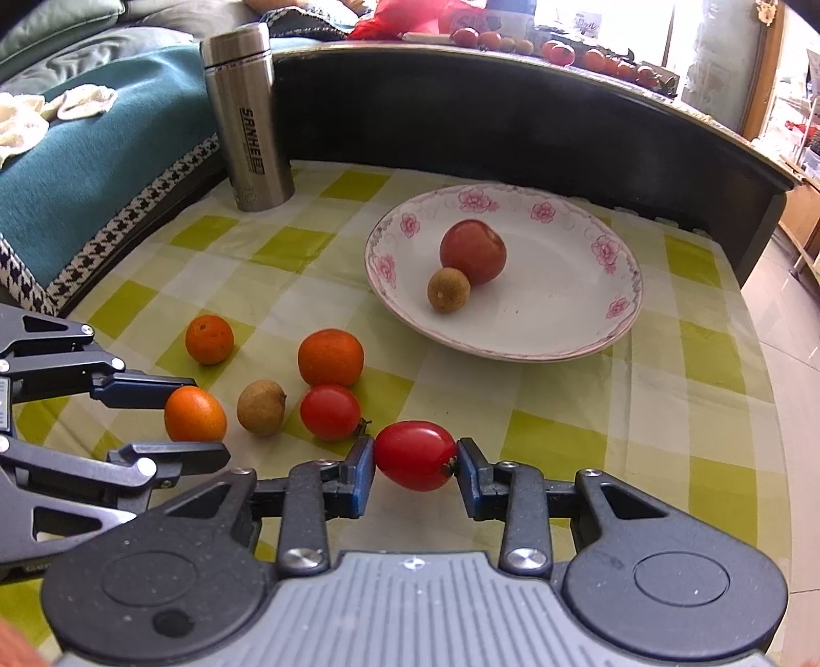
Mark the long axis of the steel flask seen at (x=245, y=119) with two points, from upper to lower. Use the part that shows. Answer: (x=231, y=29) and (x=265, y=210)
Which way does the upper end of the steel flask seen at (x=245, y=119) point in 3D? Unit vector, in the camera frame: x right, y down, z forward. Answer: (-0.02, -0.70, -0.72)
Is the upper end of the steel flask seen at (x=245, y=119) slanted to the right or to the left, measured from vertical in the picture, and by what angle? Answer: left by 11°
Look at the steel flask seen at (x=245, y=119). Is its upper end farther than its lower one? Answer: no
